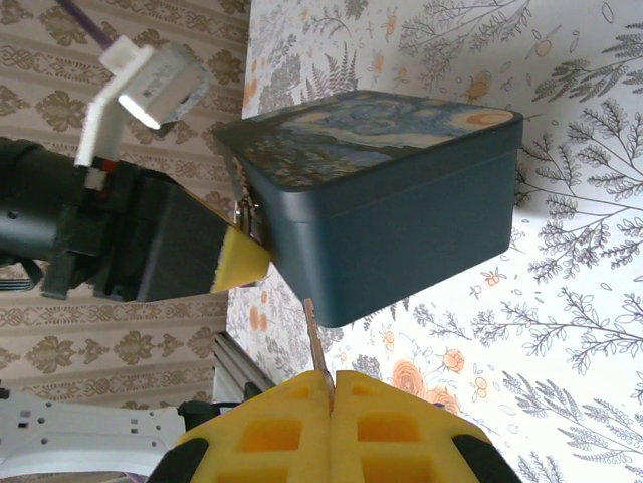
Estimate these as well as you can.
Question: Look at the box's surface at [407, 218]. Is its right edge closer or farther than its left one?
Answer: Farther.

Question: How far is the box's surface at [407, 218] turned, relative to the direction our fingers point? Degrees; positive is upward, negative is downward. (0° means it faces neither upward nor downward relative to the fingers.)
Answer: -5

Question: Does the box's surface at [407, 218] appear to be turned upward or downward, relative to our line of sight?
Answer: Down.

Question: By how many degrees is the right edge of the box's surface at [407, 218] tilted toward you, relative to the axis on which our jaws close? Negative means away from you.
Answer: -25

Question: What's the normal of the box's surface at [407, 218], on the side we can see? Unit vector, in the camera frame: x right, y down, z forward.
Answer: x=0.42, y=0.45, z=-0.79

